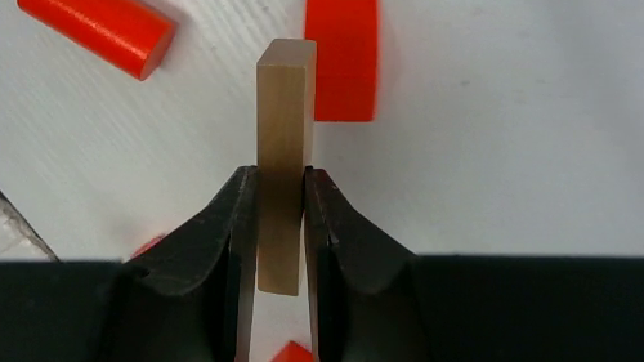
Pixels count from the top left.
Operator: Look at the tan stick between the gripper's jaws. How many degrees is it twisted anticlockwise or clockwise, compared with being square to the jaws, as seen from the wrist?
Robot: 4 deg clockwise.
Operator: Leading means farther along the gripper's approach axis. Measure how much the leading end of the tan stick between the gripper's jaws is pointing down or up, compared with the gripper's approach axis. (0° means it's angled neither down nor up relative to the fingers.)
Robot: 59 deg up.
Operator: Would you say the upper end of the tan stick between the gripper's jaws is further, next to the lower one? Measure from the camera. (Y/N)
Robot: N
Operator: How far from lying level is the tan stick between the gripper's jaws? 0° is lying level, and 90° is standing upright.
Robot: 1 deg.
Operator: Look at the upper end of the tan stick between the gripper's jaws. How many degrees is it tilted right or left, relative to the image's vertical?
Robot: 3 deg right.
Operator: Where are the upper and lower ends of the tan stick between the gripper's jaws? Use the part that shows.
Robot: (x=291, y=39) and (x=276, y=294)
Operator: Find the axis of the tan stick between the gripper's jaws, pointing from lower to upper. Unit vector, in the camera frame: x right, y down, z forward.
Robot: x=0.08, y=-0.89, z=-0.44
